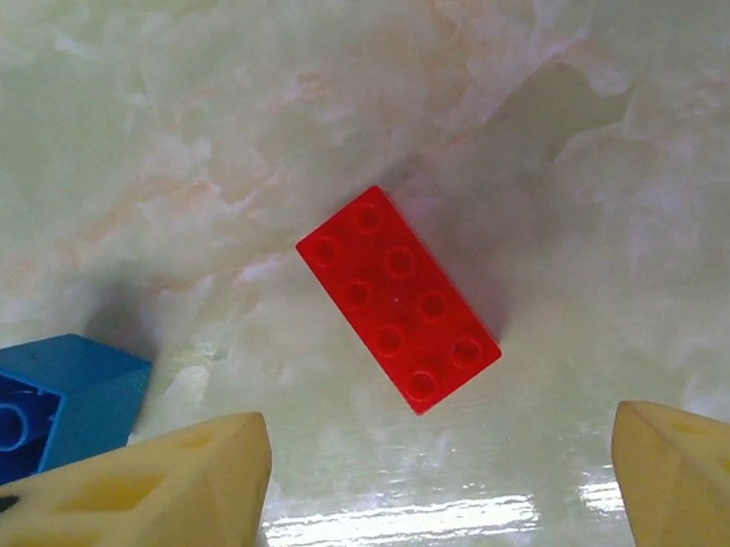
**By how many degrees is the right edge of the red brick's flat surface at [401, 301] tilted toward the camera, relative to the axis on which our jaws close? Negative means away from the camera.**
2

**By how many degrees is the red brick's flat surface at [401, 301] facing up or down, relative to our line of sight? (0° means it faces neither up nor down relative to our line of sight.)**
4° down

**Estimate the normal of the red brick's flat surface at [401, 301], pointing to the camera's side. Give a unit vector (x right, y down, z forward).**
[-0.17, 0.02, -0.98]

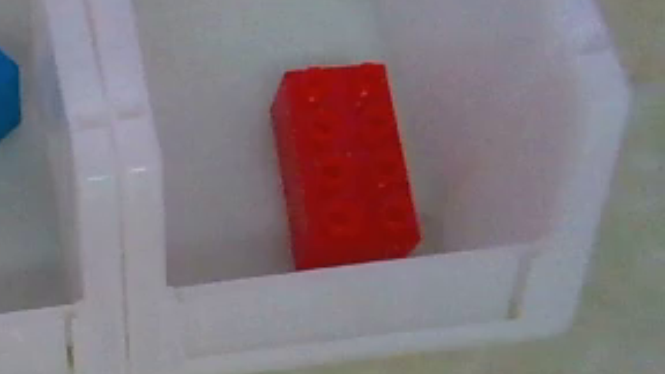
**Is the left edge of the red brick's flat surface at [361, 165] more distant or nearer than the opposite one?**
nearer

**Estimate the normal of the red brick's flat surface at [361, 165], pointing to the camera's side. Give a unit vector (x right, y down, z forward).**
[0.16, -0.47, -0.87]

